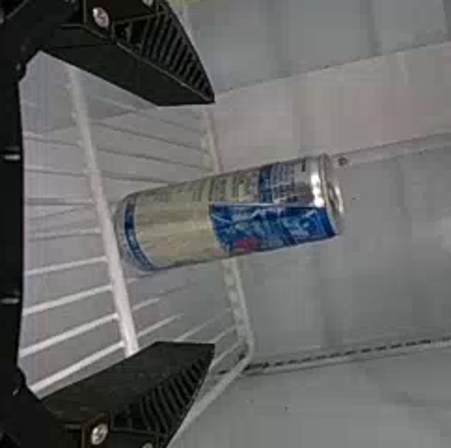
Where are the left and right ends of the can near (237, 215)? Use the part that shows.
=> (117, 238) and (340, 195)
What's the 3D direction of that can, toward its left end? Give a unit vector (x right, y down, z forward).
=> [-0.89, 0.18, 0.41]
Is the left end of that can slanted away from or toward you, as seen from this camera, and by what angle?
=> 24 degrees away
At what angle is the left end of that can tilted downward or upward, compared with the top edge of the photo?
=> 11 degrees down
